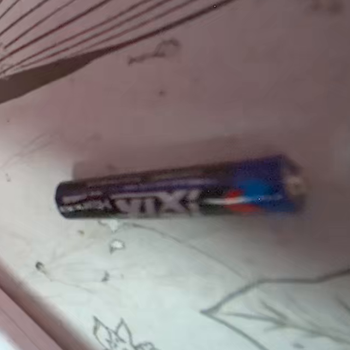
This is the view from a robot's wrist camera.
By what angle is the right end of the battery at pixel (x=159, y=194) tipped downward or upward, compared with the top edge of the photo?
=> 4° up
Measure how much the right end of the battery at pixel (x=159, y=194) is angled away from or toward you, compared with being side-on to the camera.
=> 23° toward
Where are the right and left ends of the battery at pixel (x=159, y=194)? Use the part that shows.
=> (x=304, y=184) and (x=55, y=201)
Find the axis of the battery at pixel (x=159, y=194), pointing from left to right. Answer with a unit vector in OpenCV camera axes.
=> [0.92, -0.15, -0.35]
